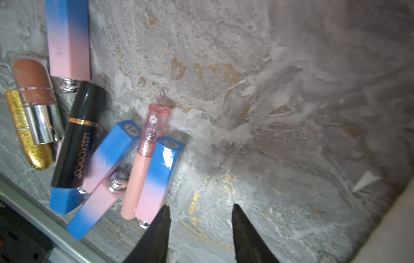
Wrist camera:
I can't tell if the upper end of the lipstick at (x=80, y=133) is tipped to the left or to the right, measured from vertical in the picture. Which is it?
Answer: Right
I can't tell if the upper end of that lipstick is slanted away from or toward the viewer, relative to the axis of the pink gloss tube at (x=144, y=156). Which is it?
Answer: Away
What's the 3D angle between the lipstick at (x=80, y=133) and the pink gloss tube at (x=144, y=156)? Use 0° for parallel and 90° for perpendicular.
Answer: 12 degrees
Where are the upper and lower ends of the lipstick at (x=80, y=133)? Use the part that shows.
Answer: (x=93, y=84) and (x=65, y=188)
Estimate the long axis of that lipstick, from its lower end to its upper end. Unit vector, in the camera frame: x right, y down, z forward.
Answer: [0.26, -0.96, 0.02]
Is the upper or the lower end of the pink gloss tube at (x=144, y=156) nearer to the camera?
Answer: Upper
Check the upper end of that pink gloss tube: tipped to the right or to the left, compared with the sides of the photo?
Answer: Right
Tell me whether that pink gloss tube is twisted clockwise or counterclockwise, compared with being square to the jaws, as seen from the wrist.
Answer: CW
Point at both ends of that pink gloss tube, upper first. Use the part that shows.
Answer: (x=161, y=105) and (x=123, y=218)
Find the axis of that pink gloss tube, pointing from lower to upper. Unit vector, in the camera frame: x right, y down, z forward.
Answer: [0.38, -0.91, -0.15]
